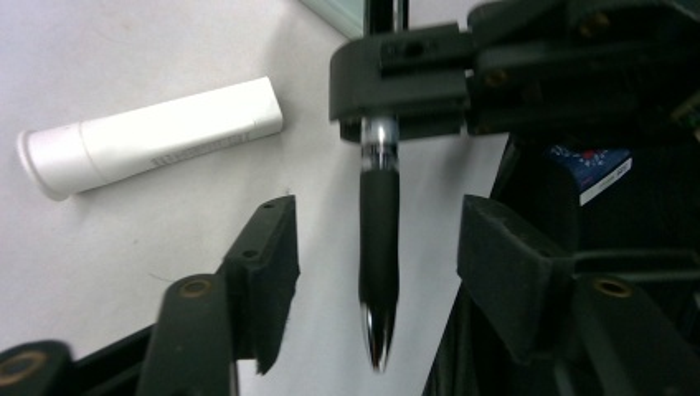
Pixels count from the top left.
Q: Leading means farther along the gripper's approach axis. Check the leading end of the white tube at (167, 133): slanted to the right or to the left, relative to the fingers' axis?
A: right
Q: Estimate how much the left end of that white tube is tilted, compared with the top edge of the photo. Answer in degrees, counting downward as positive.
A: 17
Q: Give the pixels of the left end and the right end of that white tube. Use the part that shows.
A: (28, 175) and (277, 100)
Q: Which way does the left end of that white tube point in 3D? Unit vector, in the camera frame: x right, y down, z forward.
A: x=-0.90, y=0.36, z=-0.26
